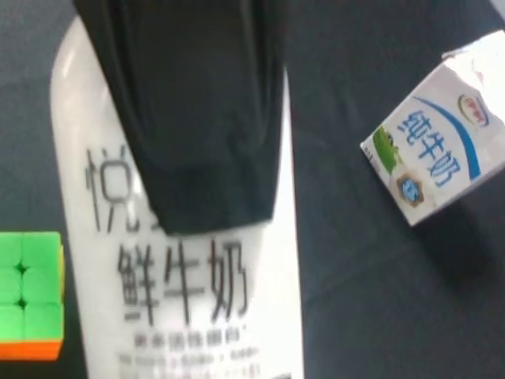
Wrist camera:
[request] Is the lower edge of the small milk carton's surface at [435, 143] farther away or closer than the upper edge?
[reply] farther away
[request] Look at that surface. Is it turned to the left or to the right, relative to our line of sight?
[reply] left
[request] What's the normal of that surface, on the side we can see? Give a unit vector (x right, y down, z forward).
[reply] x=-0.78, y=0.39, z=-0.49
